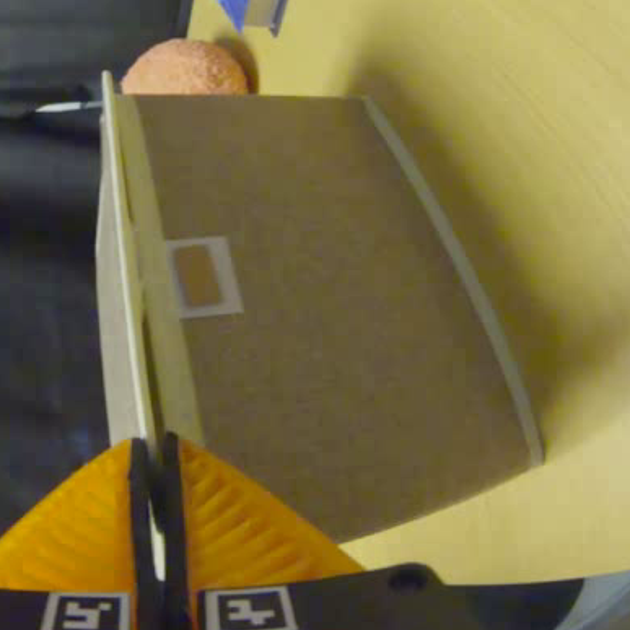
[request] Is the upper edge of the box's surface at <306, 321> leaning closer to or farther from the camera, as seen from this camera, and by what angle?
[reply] Farther by 26 deg
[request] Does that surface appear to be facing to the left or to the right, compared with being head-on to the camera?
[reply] Right
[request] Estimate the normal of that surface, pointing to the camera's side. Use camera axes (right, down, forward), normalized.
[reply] x=0.38, y=-0.41, z=-0.83
